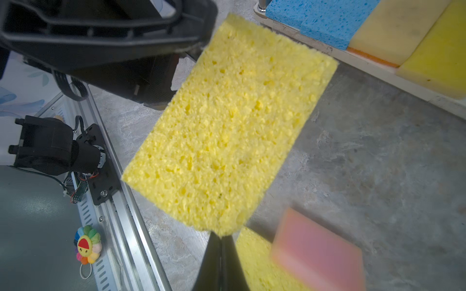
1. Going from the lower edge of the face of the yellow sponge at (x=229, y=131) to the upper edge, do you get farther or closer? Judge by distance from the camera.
farther
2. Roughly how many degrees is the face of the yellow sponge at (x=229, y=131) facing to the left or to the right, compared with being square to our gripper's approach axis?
9 degrees to the left
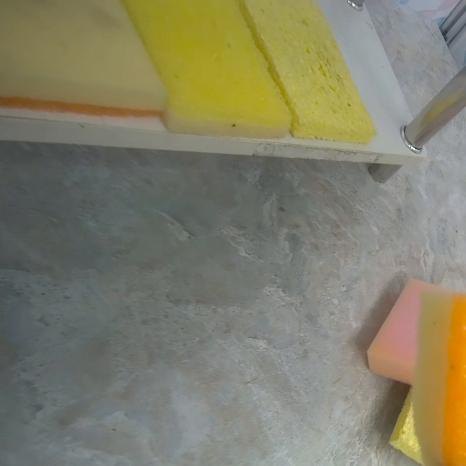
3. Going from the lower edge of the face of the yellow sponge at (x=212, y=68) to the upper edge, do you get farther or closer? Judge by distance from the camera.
farther
